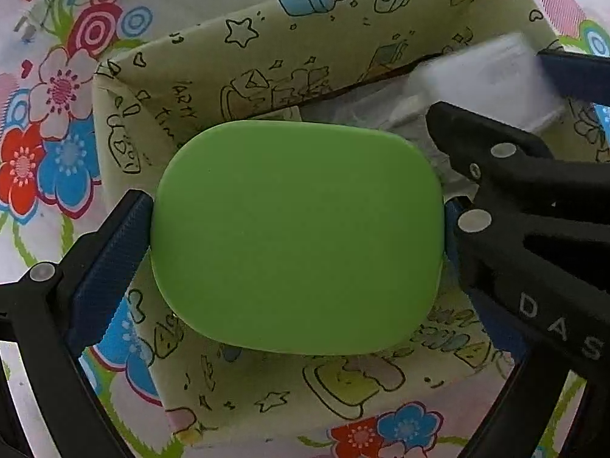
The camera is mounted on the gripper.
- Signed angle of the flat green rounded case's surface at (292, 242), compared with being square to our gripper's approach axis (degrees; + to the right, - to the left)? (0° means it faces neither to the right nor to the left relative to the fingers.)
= -2
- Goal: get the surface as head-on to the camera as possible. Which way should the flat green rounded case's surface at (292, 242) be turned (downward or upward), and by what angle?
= Turn it 3 degrees up
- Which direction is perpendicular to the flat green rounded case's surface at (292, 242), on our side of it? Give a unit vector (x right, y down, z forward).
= [0.02, 0.02, -1.00]
